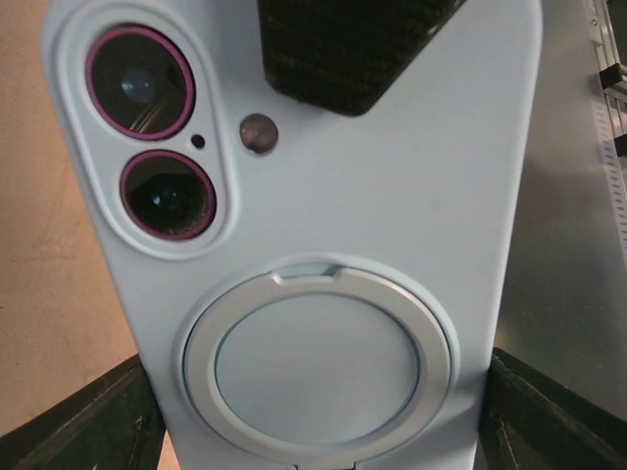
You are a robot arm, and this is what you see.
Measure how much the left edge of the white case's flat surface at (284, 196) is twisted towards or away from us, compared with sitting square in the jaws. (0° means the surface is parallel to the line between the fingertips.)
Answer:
towards us by 1 deg
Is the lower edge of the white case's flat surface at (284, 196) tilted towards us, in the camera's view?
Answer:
no
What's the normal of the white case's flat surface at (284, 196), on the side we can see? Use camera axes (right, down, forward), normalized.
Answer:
x=0.01, y=0.41, z=-0.91
